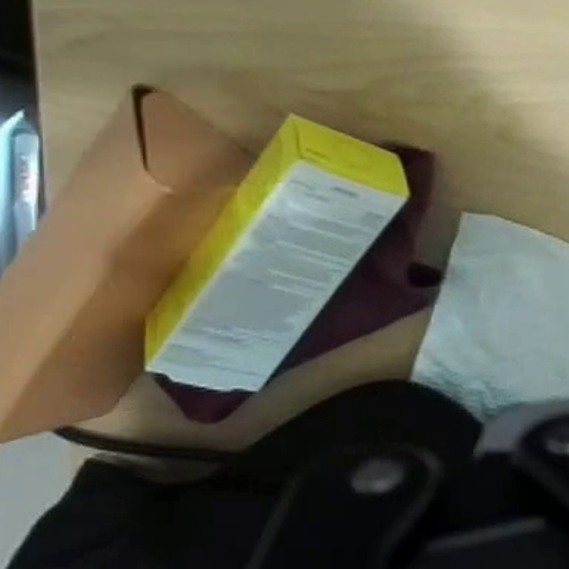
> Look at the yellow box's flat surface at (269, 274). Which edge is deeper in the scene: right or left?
Right
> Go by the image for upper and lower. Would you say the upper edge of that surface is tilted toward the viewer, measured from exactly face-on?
Yes
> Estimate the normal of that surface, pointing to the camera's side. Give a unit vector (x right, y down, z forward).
x=0.12, y=0.67, z=-0.73
